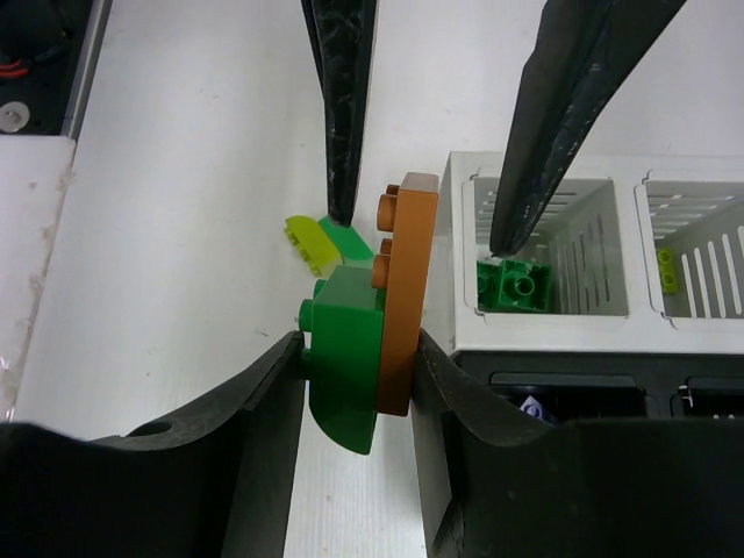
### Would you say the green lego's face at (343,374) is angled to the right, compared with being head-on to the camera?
no

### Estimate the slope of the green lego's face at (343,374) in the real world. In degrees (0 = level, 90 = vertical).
37°

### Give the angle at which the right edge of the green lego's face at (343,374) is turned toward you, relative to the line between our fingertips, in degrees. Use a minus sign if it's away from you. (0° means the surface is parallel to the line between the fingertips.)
7

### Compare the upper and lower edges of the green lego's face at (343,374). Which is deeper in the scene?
the lower edge

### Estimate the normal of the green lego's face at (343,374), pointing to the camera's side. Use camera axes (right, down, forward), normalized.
(-0.13, 0.35, -0.93)

